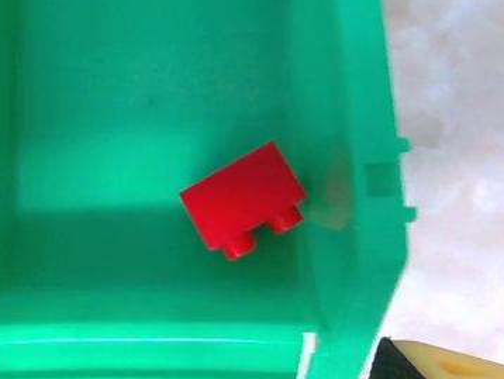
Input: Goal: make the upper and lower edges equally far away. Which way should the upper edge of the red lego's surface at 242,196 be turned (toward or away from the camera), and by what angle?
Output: turn it toward the camera by 6 degrees
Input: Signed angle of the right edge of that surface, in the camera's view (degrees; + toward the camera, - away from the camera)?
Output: 0
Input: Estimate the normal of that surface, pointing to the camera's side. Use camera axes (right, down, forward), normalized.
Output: [0.02, -0.12, -0.99]
